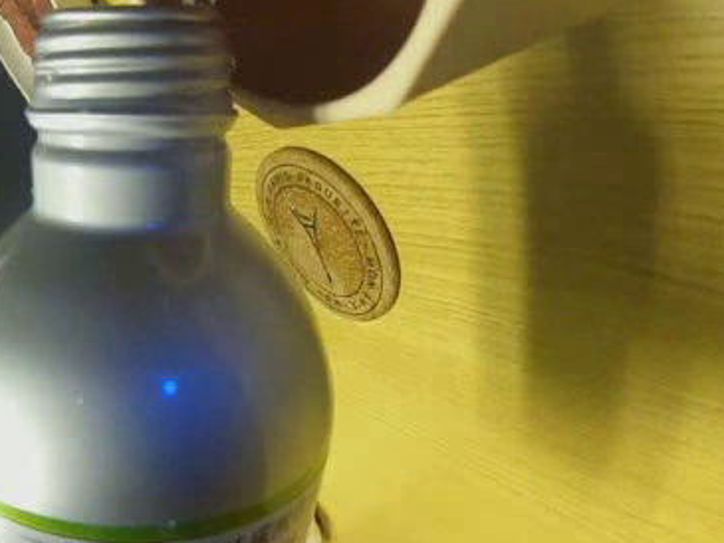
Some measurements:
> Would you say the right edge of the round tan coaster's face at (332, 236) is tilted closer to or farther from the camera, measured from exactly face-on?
Closer to the camera
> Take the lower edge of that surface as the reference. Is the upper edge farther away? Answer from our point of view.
No
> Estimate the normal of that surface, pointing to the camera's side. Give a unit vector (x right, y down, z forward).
[-0.71, 0.48, -0.52]
